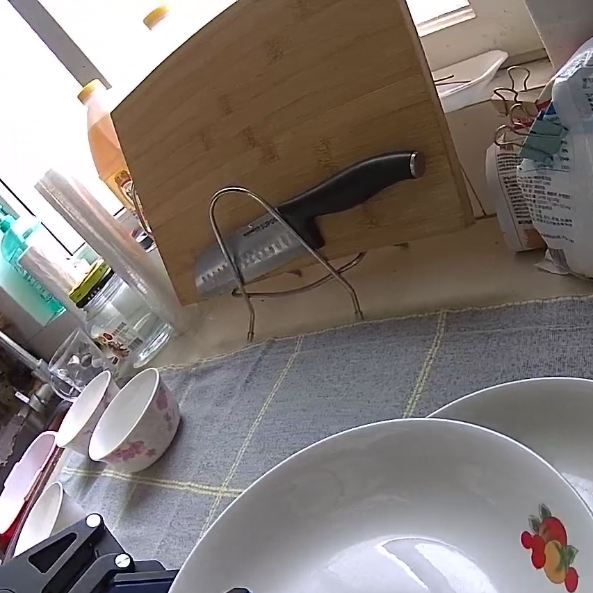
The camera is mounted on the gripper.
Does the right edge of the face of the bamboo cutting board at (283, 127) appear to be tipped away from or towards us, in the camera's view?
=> towards us
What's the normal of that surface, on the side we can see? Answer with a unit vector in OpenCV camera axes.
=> [-0.63, 0.34, -0.69]
